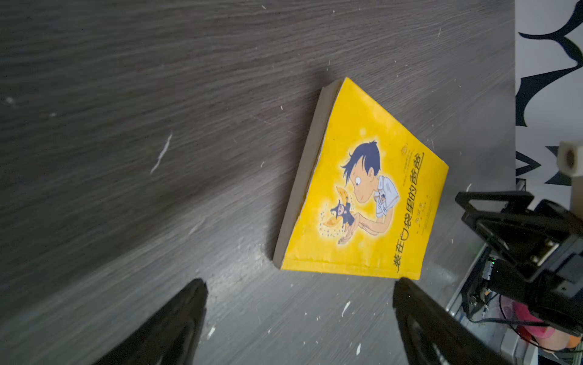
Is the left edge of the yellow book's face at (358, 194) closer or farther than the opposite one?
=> closer
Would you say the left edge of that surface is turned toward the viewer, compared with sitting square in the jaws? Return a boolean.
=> true
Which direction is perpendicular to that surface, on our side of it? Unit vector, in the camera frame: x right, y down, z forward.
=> (0.50, 0.16, -0.85)
